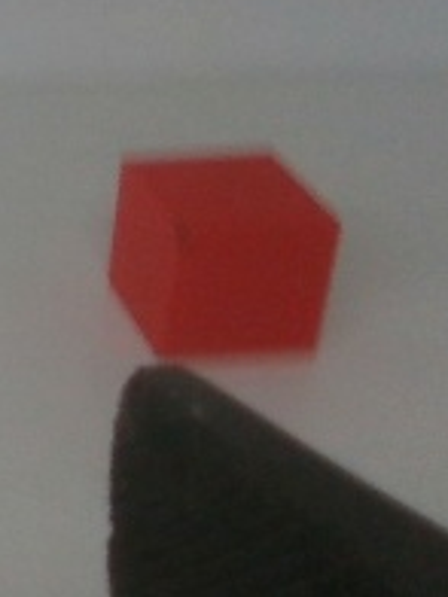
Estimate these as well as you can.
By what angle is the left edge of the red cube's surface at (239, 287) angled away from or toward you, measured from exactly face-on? toward me by 23°
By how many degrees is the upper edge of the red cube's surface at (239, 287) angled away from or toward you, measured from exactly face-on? toward me by 32°
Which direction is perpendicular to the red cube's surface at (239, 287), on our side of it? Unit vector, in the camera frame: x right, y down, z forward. (0.33, 0.50, -0.80)
